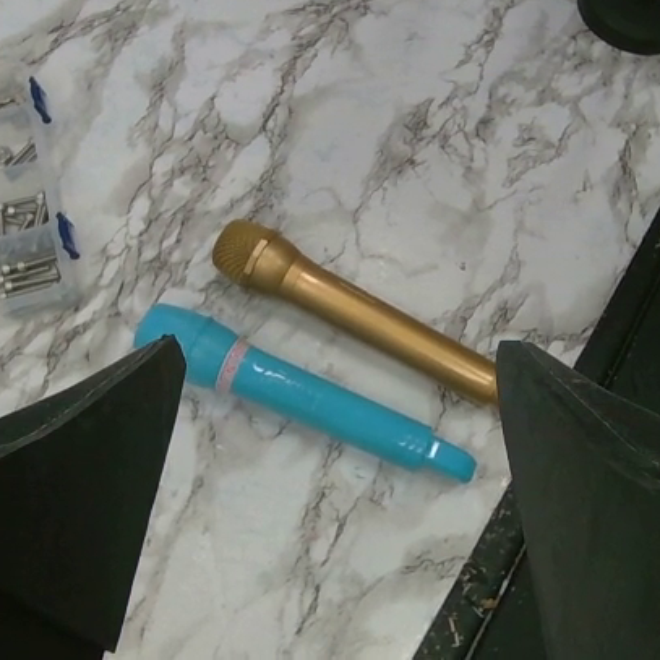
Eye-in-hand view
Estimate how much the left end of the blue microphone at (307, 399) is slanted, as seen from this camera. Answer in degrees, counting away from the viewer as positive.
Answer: 1
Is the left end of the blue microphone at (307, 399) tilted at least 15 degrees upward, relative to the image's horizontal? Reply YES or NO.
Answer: YES
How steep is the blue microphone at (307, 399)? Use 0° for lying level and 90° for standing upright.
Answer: 5 degrees
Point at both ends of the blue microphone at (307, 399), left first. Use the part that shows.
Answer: (140, 323) and (474, 473)
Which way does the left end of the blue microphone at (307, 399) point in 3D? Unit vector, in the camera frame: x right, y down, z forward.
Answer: (-0.91, -0.41, 0.02)
